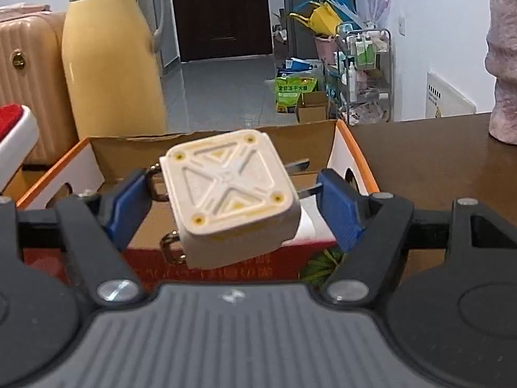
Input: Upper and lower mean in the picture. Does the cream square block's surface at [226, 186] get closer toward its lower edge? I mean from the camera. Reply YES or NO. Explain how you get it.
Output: Normal (right, down, forward): (0.06, -0.54, -0.84)
Result: YES
